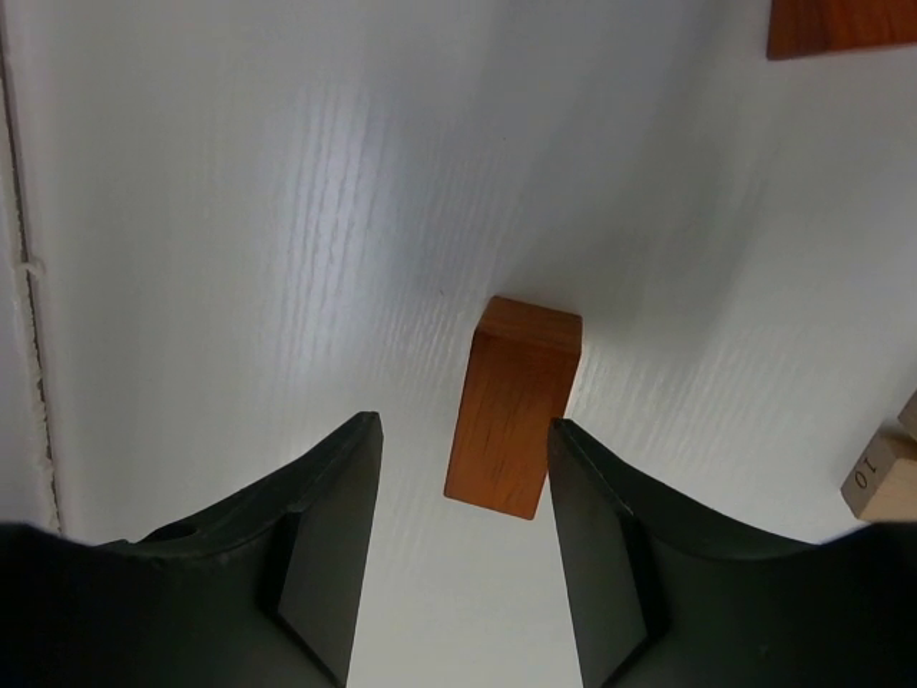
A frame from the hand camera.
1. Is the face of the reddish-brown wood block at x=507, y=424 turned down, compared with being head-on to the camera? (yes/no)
yes
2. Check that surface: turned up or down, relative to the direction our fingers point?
up
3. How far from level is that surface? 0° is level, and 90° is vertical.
0 degrees
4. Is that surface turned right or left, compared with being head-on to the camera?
left
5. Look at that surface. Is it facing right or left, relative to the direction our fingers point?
left
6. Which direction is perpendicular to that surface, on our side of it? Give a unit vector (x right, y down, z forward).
[-0.20, 0.39, -0.90]
